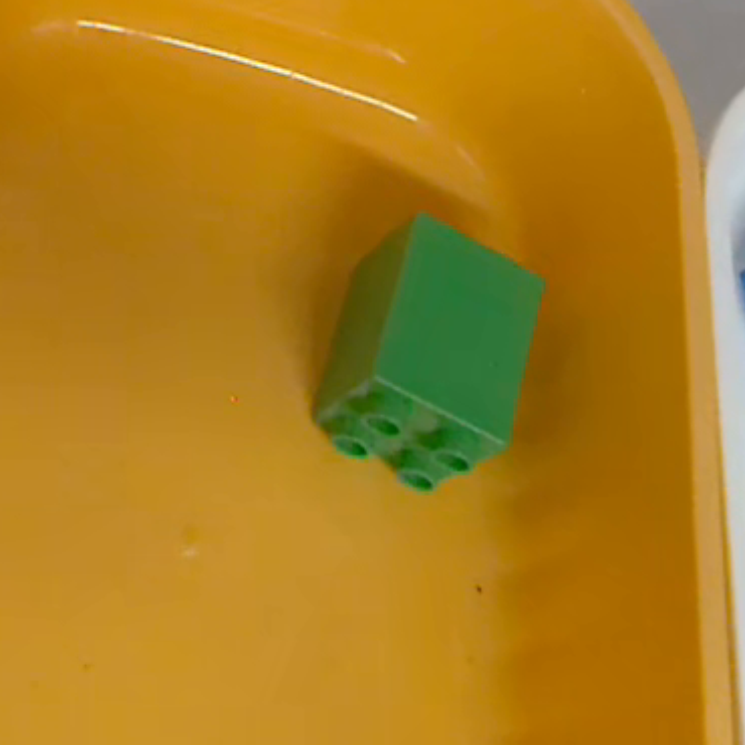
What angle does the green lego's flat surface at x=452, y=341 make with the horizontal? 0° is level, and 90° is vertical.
1 degree

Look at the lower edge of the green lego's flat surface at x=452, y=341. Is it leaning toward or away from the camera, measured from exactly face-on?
Toward

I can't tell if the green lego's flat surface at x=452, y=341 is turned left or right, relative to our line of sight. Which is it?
Right

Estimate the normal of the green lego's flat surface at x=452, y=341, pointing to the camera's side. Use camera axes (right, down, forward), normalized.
x=0.38, y=-0.30, z=-0.87

